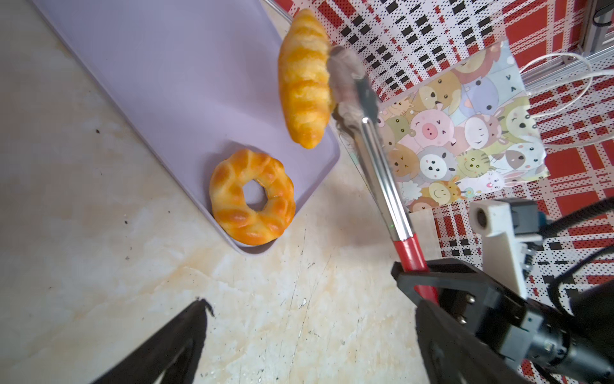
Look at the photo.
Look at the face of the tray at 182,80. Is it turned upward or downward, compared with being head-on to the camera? Up
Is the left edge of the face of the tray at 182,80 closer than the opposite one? Yes
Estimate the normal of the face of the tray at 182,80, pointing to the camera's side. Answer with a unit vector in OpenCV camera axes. [0.68, -0.25, -0.69]
